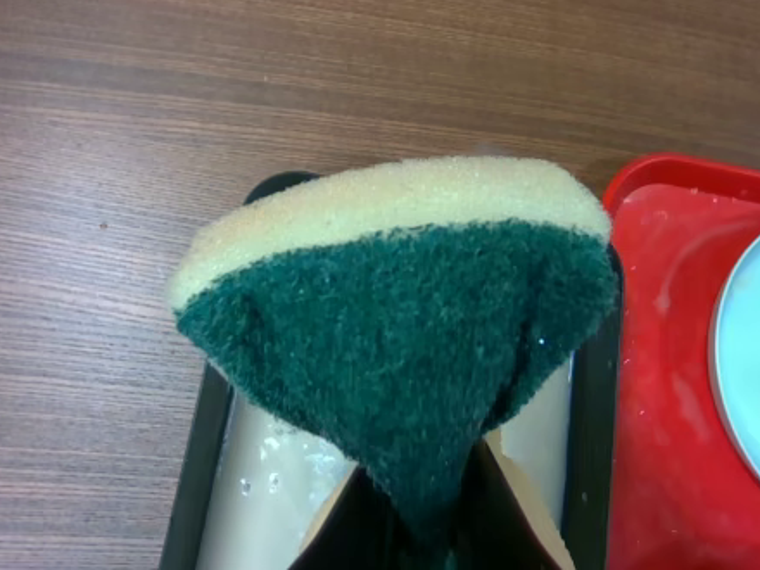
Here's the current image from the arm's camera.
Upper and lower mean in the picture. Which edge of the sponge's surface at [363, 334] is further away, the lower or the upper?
Lower
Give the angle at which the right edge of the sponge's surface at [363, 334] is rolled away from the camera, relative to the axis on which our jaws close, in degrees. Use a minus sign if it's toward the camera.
4
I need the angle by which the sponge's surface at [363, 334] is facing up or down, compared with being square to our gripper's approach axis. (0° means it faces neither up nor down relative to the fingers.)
2° down
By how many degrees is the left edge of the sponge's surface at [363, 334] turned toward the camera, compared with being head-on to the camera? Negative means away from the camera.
-3
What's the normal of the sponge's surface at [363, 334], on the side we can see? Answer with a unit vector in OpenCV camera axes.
(-0.02, 0.51, -0.86)
